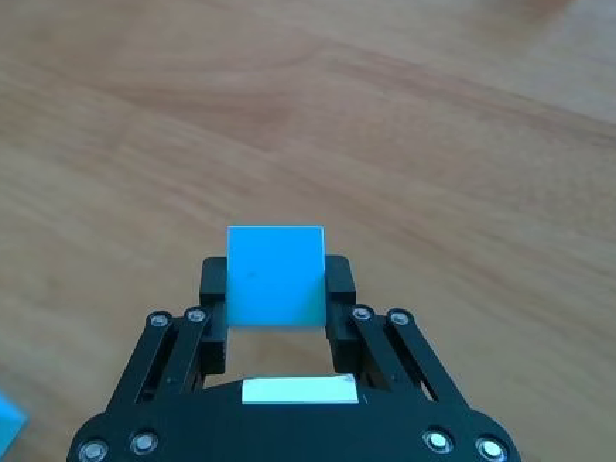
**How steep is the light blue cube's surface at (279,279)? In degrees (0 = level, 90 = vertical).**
11°

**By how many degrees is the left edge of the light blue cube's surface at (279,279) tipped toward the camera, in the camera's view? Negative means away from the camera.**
1

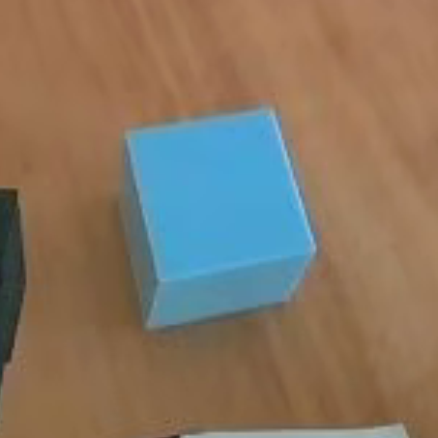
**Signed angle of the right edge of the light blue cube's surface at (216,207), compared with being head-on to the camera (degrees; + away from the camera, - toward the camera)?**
7

